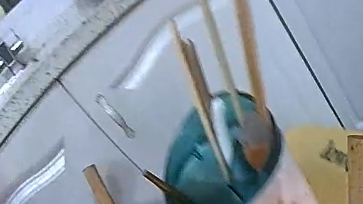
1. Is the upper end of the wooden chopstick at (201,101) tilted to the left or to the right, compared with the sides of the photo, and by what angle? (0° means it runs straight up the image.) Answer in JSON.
{"direction": "left", "degrees": 17}
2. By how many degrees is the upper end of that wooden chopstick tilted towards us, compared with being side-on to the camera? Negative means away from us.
6
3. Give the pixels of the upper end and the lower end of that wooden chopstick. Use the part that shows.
(178,18) and (228,184)
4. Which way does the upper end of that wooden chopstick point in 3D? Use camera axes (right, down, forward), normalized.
x=-0.31, y=-0.95, z=-0.09
